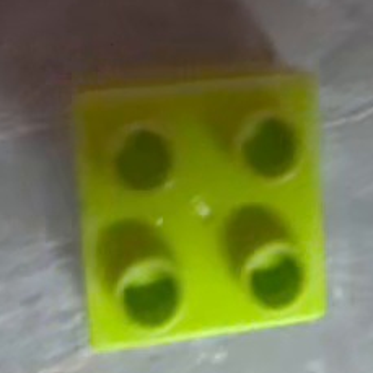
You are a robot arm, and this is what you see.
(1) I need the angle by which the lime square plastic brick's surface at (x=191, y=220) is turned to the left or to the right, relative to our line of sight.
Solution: right by 7°
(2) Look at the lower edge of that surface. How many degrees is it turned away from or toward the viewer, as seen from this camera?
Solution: away by 14°
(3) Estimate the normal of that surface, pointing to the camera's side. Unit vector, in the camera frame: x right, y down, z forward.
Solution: [0.12, 0.21, -0.97]
